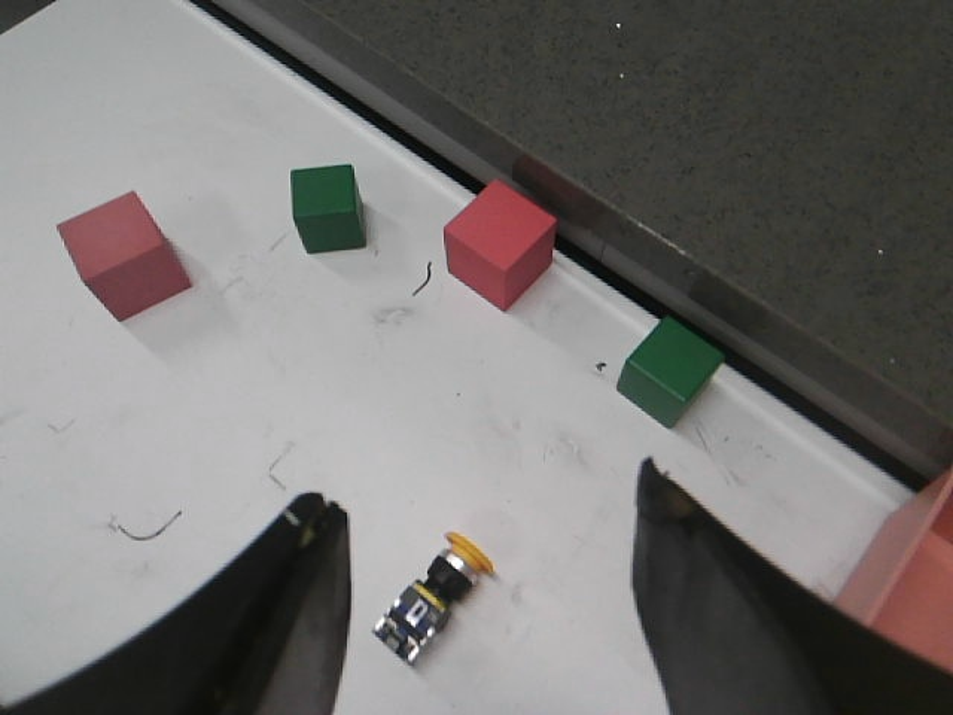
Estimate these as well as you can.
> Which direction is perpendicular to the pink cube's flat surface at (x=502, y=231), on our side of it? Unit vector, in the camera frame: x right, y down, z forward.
[-0.03, -0.42, -0.91]
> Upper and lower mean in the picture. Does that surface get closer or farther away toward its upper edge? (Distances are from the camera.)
farther away
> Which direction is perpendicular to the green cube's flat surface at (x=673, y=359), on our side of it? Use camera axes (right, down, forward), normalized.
[-0.05, -0.42, -0.91]
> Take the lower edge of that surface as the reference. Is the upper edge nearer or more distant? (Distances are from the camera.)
more distant
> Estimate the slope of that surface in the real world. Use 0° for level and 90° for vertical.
3°
